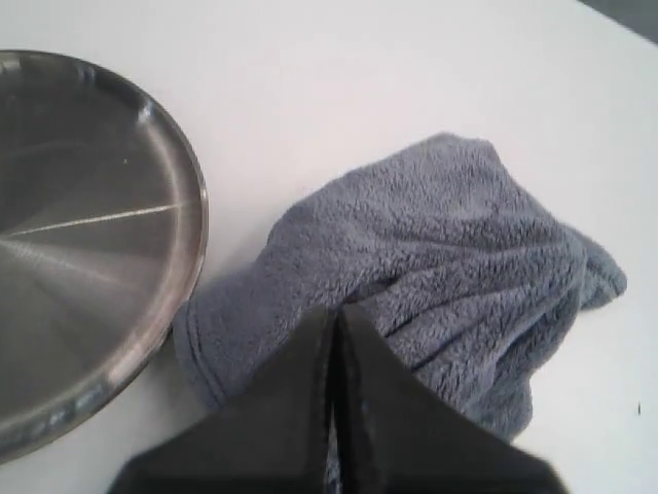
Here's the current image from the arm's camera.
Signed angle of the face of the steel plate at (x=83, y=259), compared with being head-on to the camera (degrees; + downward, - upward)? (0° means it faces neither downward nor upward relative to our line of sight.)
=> -20
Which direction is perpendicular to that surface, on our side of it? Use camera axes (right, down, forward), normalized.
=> (0.12, -0.35, -0.93)
